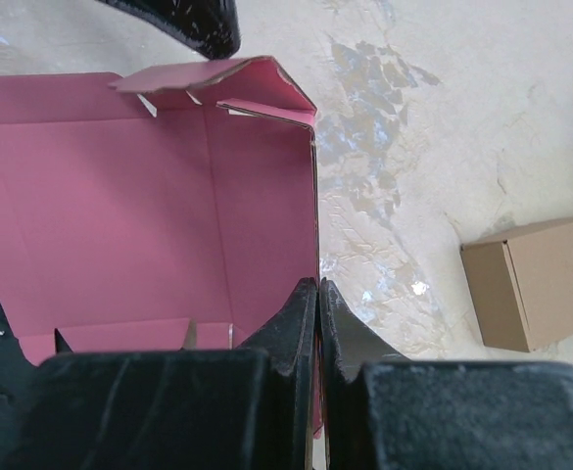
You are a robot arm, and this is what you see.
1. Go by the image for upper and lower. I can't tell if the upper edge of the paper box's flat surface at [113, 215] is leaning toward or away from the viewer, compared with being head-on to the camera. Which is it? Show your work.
Normal (right, down, forward): x=0.03, y=0.37, z=-0.93
Result: Toward.
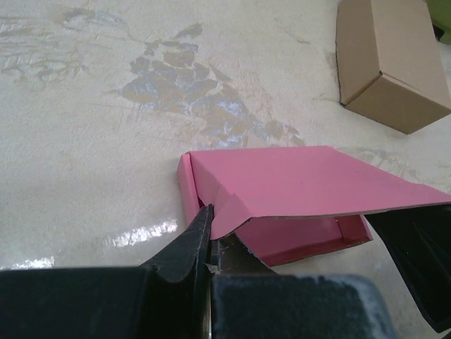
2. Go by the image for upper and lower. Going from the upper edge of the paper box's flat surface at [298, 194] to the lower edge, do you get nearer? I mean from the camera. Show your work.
Normal (right, down, forward): x=0.07, y=-0.95, z=-0.31
Result: Yes.
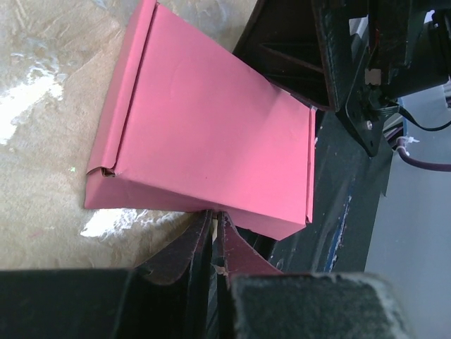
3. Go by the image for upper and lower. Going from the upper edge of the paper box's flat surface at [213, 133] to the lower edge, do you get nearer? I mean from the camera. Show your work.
Normal (right, down, forward): x=0.61, y=-0.14, z=-0.78
Result: Yes.
